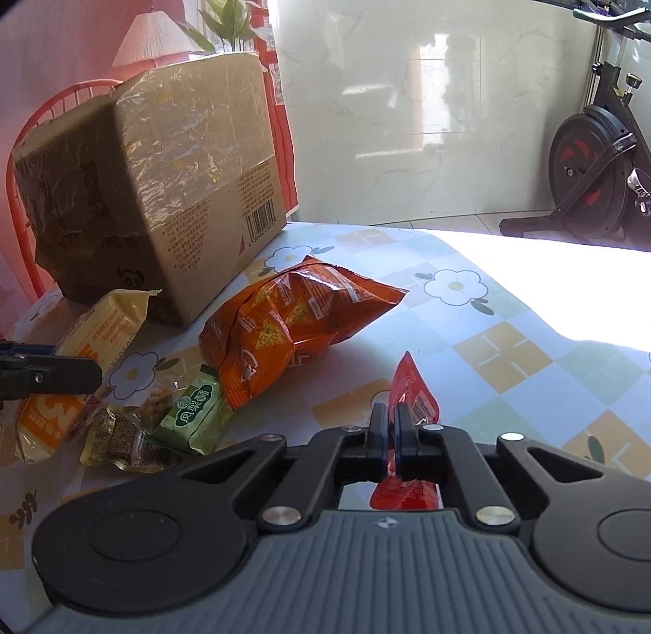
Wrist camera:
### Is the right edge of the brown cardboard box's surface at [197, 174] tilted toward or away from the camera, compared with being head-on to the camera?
away

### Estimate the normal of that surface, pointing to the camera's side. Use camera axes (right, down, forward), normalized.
x=0.91, y=0.17, z=-0.38

